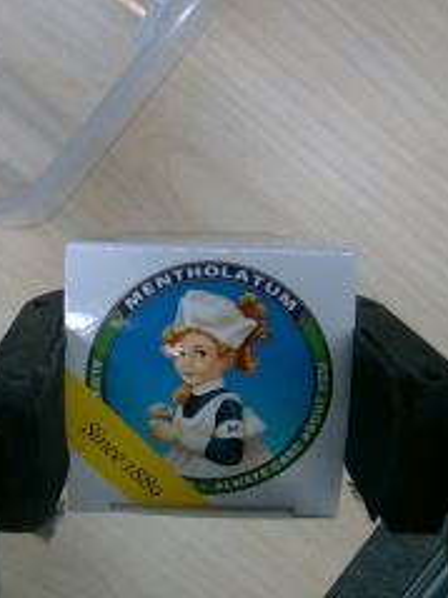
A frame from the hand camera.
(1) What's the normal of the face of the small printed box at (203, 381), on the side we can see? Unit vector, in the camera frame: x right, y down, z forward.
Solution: x=0.14, y=0.11, z=-0.98
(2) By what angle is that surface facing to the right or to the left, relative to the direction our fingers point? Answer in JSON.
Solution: {"direction": "none", "degrees": 0}
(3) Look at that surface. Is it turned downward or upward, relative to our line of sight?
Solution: Down.
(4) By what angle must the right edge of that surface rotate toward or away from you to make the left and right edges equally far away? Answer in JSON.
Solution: {"turn": "toward", "degrees": 6}
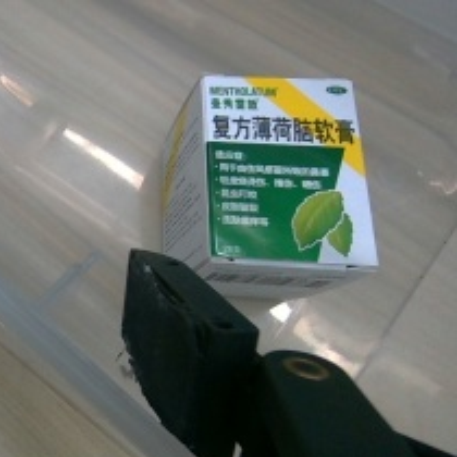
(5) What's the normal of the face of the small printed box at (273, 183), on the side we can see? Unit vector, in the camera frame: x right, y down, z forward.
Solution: x=0.36, y=-0.34, z=-0.87
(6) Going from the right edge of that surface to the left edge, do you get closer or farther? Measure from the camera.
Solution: Closer.
